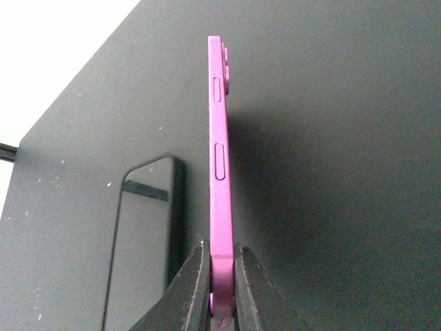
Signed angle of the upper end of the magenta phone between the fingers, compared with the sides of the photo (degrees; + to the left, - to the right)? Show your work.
Ends: upper column 217, row 36; lower column 224, row 327
Result: 1
